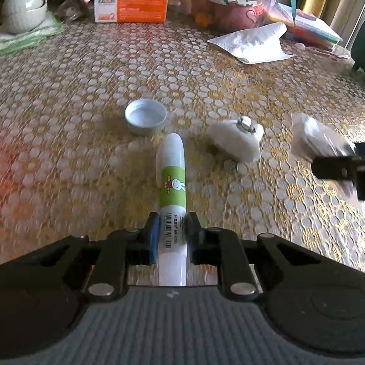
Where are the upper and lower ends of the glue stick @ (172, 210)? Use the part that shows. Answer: (169, 133) and (174, 286)
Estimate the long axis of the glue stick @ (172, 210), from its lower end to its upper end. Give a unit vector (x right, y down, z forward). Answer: [-0.06, -0.80, 0.60]
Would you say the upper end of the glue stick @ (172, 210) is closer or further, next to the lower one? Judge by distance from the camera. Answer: Further.
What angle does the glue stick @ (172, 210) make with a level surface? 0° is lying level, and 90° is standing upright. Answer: 6°.
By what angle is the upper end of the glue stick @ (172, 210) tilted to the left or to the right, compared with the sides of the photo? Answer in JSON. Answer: {"direction": "left", "degrees": 2}
